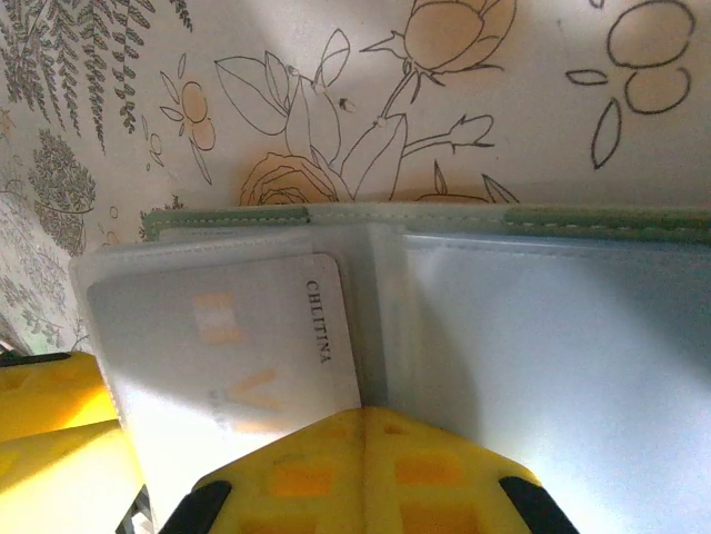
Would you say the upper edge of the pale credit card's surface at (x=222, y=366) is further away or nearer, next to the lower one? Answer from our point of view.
nearer
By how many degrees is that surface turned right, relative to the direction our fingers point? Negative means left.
-6
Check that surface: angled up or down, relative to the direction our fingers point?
up
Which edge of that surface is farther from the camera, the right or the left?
the left edge
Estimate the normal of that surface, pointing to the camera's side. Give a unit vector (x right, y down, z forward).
[-0.10, 0.29, -0.95]
